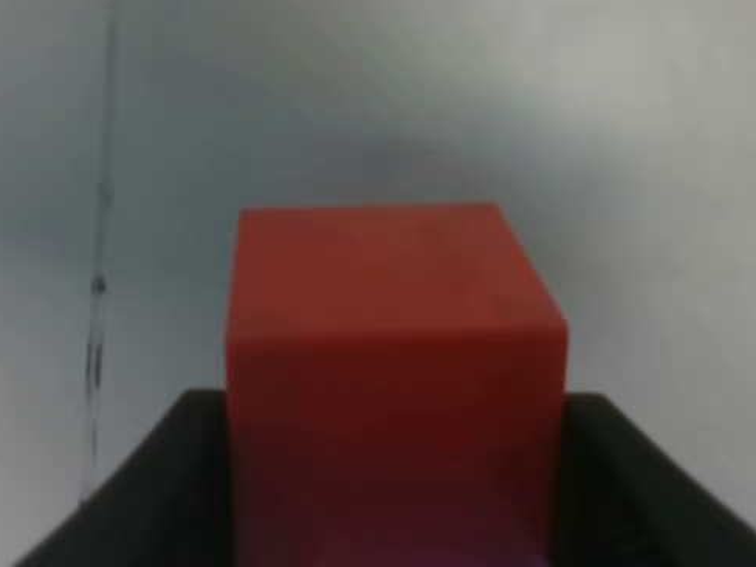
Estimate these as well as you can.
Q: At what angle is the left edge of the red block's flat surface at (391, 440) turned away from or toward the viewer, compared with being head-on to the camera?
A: 8 deg toward
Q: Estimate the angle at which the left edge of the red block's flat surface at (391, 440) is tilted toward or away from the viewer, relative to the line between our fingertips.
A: 6 deg toward
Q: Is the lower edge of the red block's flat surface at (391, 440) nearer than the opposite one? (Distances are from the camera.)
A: no
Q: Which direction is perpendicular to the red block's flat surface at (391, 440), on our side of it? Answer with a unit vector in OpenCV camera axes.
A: [0.11, 0.35, -0.93]
